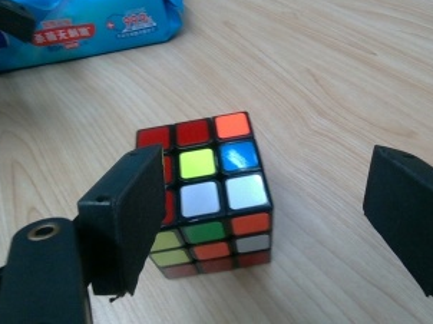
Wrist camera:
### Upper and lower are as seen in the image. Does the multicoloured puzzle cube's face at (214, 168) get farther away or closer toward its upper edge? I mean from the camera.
Farther away.

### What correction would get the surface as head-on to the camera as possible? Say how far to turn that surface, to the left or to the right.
Turn it right by 10 degrees.

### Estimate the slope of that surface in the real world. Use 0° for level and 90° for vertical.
1 degree.

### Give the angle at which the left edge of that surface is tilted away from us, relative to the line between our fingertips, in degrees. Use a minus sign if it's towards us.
6

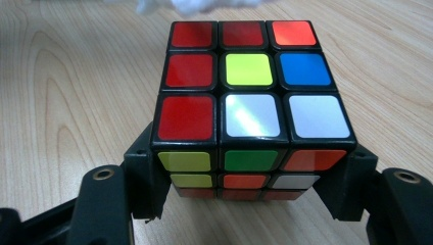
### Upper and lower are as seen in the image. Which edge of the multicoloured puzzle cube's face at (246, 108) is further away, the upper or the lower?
Upper.

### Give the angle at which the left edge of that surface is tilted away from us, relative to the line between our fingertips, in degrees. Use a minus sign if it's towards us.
1

